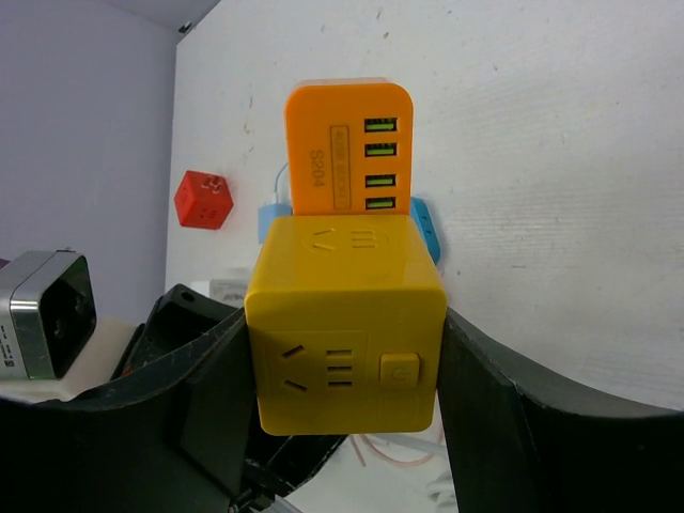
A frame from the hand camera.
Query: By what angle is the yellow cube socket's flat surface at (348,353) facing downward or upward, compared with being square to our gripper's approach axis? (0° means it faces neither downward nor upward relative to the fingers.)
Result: 27° up
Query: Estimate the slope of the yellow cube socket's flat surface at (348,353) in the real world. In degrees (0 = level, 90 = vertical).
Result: 54°
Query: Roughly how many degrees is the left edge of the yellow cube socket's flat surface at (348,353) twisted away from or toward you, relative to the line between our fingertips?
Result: 1° toward
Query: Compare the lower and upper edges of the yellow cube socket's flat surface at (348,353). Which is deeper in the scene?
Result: lower
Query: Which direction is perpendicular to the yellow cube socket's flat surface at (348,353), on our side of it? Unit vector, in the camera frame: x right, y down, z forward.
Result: (-0.01, 0.39, -0.92)
